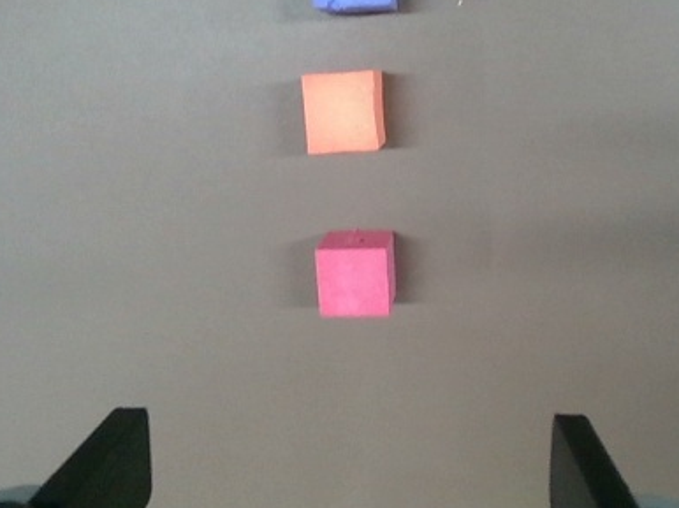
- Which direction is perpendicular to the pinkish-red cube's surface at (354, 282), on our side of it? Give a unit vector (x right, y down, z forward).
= x=-0.17, y=0.27, z=-0.95
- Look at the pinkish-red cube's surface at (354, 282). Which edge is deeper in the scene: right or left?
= The left edge.
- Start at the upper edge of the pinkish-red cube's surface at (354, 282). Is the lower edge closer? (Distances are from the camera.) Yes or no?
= No.
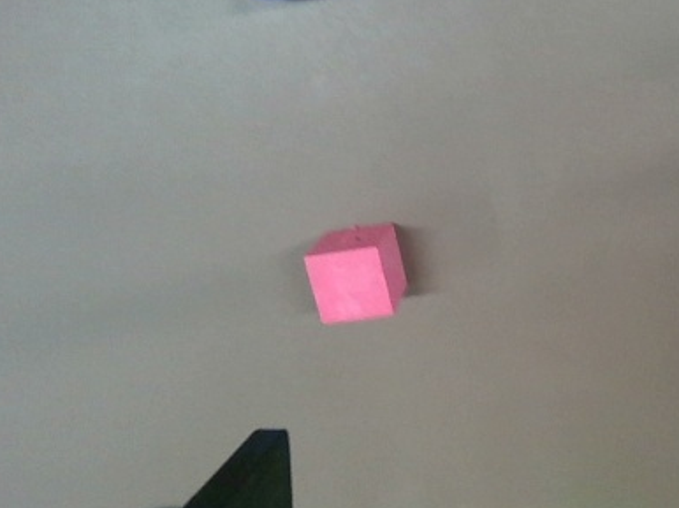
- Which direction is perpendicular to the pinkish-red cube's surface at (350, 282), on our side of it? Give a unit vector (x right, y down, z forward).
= x=-0.27, y=0.34, z=-0.90
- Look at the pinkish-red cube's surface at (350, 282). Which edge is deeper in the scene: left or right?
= The left edge.
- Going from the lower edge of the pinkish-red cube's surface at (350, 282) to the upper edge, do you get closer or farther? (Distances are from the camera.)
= Closer.
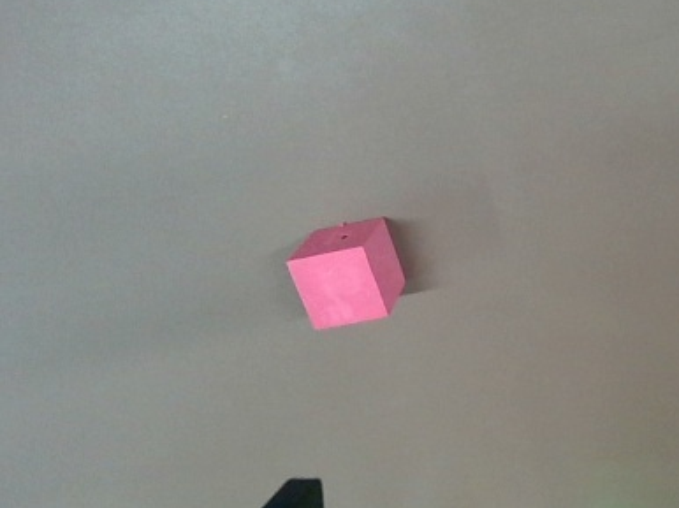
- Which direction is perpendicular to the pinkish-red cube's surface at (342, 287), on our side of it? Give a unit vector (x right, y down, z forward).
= x=-0.30, y=0.39, z=-0.87
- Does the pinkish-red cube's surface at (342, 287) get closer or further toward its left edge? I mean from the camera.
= Further.
